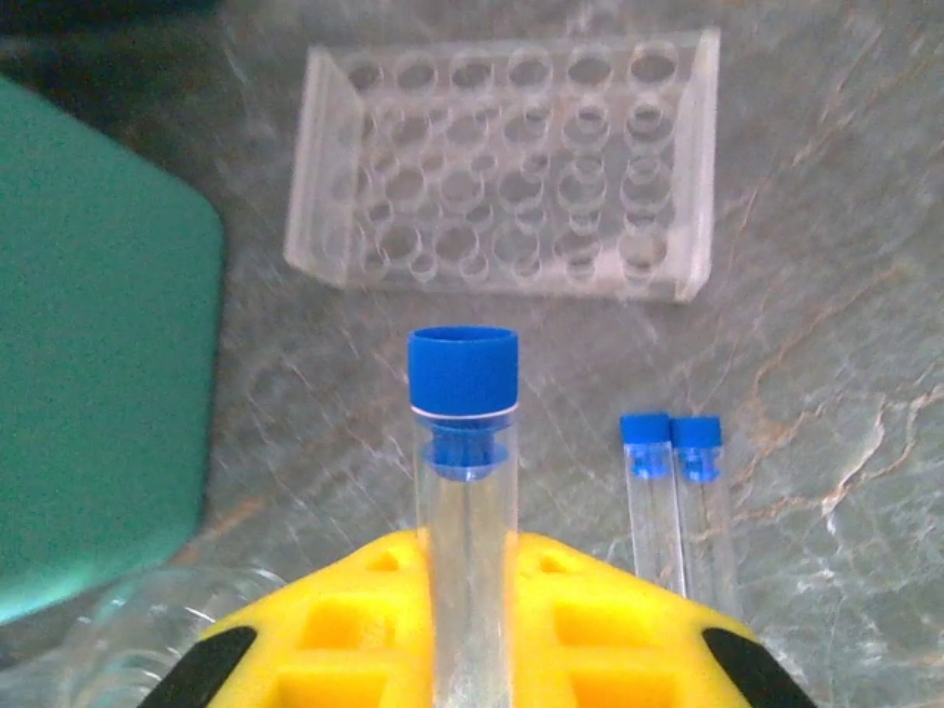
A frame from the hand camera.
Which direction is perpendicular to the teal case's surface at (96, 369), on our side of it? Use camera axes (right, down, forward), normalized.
[0.98, 0.02, -0.18]
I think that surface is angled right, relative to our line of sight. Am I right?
yes
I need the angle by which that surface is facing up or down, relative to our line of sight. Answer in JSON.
{"direction": "down", "degrees": 3}
